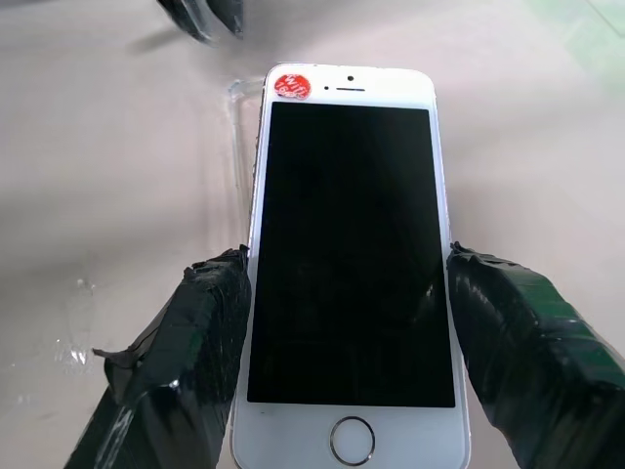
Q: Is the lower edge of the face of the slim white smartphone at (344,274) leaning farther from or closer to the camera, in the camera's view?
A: closer
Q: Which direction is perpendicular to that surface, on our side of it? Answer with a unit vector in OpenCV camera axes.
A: [0.02, -0.38, -0.92]
